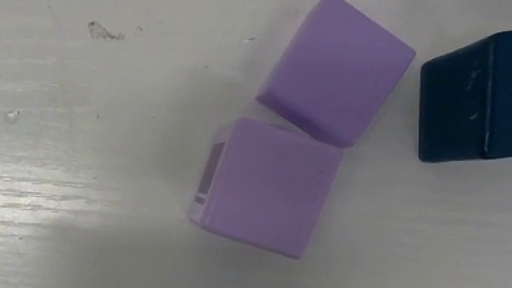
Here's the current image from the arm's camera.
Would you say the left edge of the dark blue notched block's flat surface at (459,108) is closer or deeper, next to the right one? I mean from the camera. Deeper.
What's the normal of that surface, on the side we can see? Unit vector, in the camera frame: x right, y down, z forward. x=-0.96, y=0.06, z=-0.27
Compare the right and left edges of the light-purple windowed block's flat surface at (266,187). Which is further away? The right edge.
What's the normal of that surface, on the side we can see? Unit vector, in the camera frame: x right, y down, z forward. x=0.21, y=-0.09, z=-0.97
